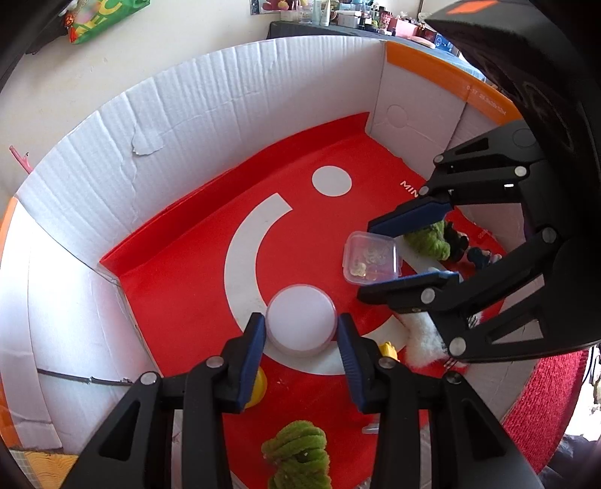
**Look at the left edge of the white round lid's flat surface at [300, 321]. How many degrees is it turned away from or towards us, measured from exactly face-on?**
towards by 3°

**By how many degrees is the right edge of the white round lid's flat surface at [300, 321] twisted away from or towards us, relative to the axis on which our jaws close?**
away by 2°

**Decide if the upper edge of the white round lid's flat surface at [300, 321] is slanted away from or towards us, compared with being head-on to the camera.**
away

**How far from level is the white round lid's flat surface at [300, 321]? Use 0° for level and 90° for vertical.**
4°

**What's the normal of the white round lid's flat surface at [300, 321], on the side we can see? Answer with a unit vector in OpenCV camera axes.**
x=0.04, y=-0.55, z=-0.83

